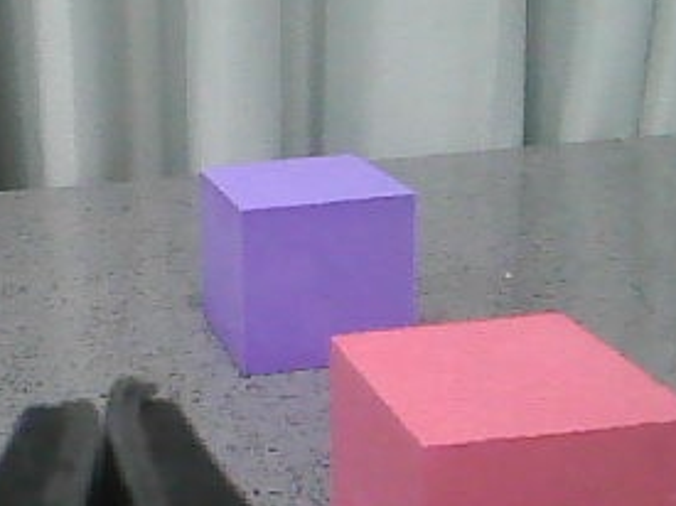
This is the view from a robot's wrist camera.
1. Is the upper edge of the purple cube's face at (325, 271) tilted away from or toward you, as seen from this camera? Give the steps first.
Normal (right, down, forward): [0.33, 0.31, -0.89]
Result: toward
